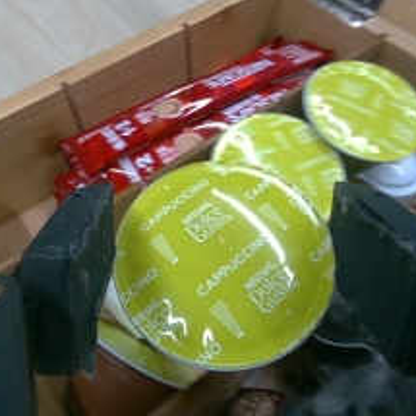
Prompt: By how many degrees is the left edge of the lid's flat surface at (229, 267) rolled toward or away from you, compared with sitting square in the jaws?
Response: 6 degrees away

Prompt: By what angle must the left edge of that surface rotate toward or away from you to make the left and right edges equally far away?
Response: 0 degrees

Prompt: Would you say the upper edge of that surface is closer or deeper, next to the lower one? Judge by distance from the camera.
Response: deeper

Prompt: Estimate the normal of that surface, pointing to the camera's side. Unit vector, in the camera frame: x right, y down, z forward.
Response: [-0.05, -0.30, -0.95]

